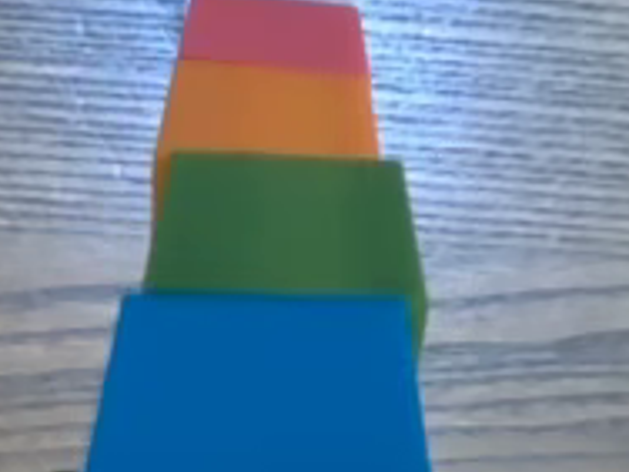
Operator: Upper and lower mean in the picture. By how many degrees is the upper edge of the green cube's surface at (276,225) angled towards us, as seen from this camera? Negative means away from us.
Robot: -48
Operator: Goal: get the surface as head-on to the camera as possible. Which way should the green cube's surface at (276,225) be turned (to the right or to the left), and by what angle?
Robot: Turn it 9° left.
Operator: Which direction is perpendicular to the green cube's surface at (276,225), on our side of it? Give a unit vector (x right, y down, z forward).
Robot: x=0.13, y=-0.73, z=-0.67
